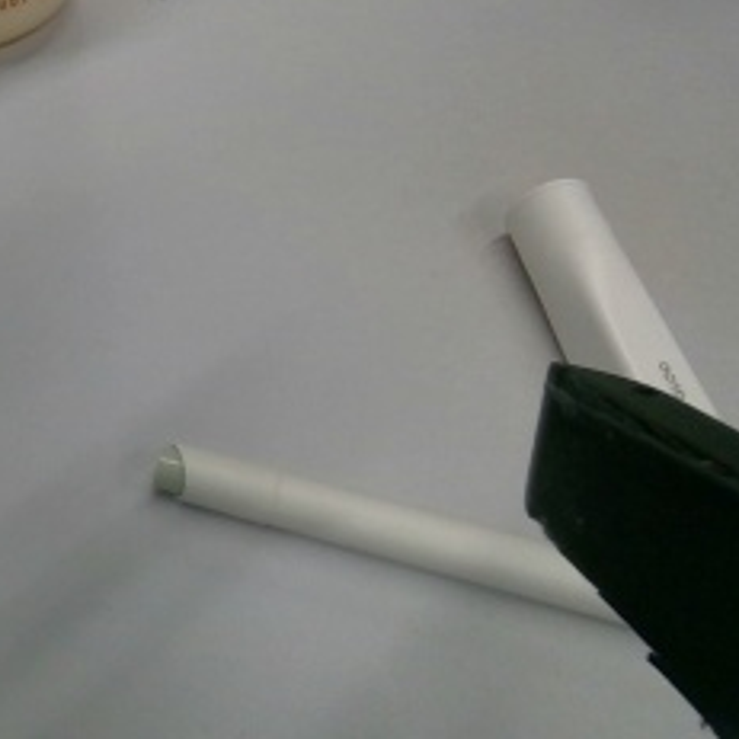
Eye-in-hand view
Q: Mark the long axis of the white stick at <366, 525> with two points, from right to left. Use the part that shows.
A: <623, 597> and <157, 465>
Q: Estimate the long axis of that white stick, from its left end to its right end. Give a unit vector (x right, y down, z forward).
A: (0.94, 0.26, 0.23)
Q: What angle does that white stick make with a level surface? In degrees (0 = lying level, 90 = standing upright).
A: 0°
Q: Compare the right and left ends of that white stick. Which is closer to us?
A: the left end
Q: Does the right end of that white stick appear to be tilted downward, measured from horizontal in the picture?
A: yes
